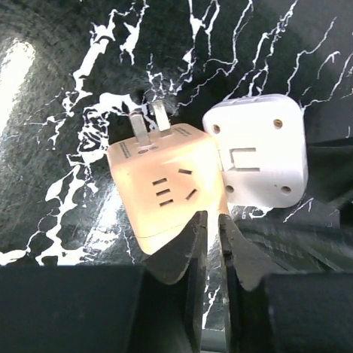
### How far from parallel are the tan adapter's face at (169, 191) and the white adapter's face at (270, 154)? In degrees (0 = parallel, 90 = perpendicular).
49°

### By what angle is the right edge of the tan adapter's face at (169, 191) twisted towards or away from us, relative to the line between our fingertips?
21° away from us

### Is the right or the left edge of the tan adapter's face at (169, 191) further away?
The right edge

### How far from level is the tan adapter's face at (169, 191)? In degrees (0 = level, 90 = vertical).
5°

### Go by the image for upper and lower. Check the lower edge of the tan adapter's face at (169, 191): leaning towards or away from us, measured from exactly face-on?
Away from us

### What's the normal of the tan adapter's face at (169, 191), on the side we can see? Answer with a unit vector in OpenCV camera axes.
(0.23, 0.22, -0.95)

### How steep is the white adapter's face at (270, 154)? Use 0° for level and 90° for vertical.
49°

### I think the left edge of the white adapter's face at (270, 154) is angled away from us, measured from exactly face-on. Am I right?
Yep

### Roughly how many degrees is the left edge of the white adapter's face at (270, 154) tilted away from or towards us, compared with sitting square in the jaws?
25° away from us

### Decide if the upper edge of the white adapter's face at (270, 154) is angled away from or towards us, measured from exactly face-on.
Towards us

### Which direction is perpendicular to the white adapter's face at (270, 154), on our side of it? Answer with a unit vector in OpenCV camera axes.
(-0.53, 0.44, -0.72)

